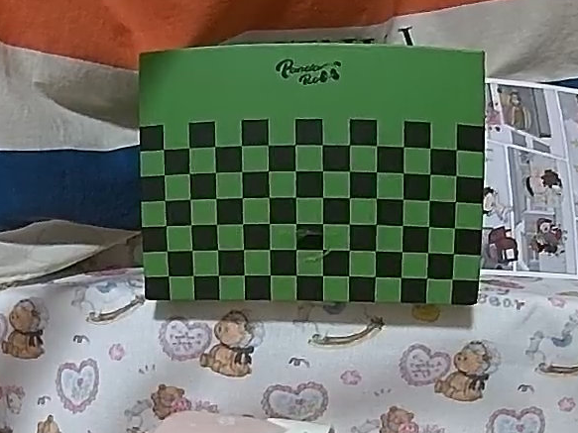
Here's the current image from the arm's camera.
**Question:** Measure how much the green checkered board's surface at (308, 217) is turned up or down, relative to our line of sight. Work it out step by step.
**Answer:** Normal (right, down, forward): (-0.06, 0.08, -0.99)
Result: down by 5°

